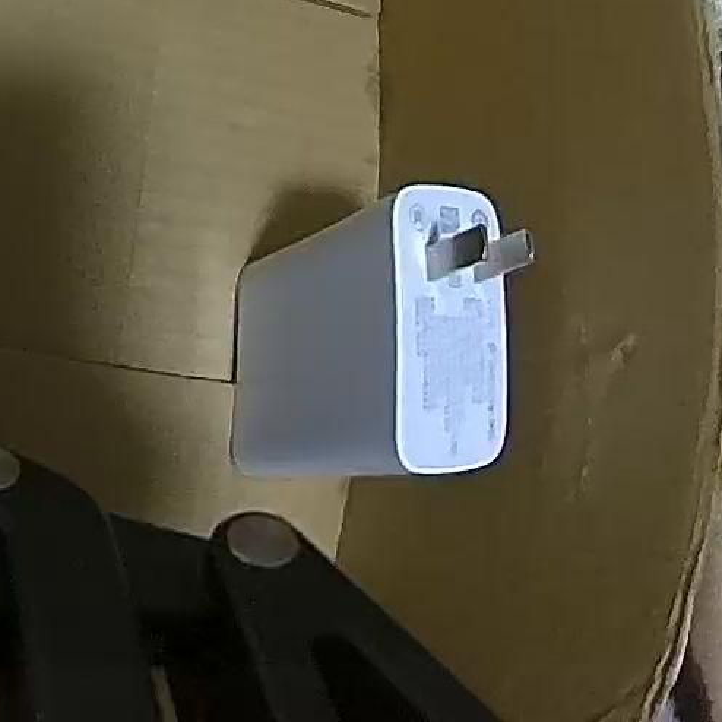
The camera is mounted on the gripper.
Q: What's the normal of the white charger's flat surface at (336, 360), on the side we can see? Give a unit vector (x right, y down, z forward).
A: (-0.79, 0.02, -0.62)
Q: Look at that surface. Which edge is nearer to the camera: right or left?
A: Right.
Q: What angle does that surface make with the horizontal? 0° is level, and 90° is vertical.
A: 82°.
